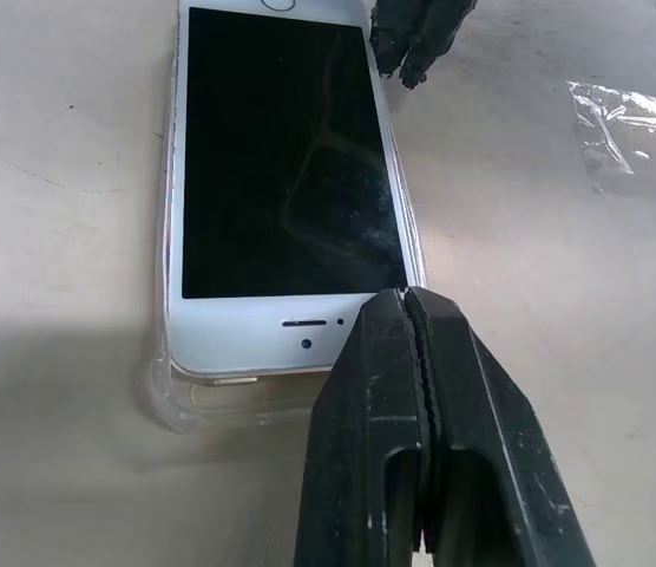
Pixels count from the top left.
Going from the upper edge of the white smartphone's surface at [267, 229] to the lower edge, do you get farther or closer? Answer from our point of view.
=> Closer.
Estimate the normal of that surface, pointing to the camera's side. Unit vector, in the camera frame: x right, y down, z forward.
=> (0.10, -0.45, -0.89)
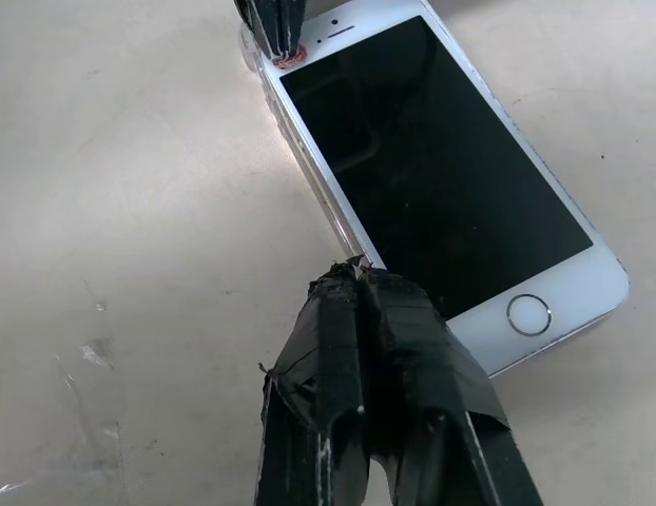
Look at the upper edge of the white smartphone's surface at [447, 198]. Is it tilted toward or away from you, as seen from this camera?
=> Away from me.
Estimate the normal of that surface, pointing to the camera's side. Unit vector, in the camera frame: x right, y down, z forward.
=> (-0.04, -0.29, -0.96)
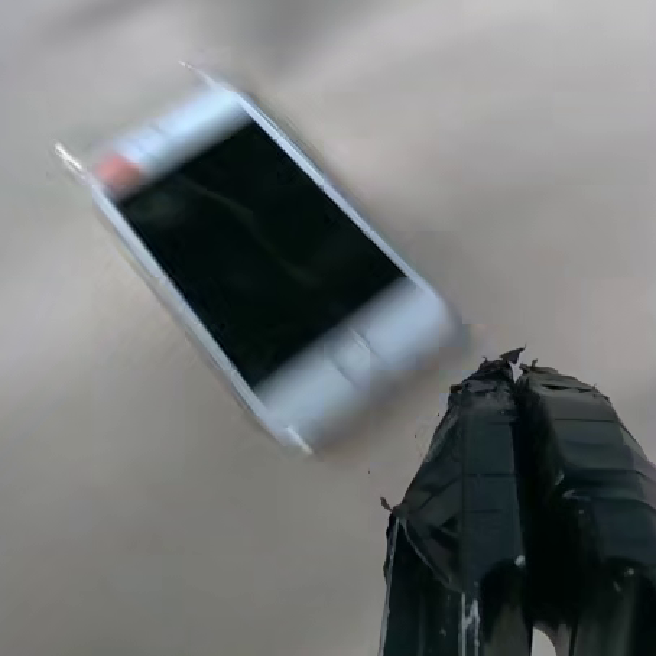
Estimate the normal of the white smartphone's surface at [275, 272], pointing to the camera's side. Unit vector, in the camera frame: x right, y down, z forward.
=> (-0.20, -0.40, -0.89)
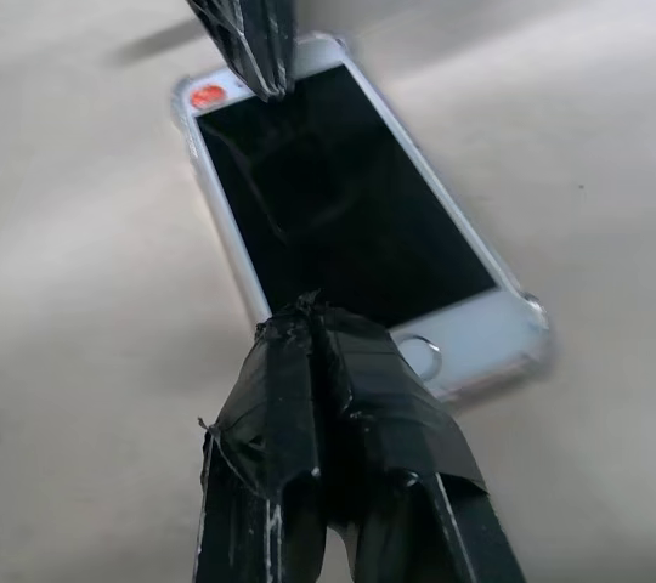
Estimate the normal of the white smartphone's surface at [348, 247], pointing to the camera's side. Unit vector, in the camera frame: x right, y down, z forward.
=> (-0.04, -0.47, -0.88)
